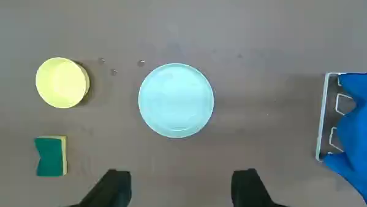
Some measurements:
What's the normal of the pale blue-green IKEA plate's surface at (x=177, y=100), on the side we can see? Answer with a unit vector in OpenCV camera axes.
x=-0.09, y=0.16, z=-0.98

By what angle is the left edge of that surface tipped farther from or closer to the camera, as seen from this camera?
Farther from the camera by 7 degrees.

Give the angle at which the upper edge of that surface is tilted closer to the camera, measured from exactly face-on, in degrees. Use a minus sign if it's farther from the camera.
9

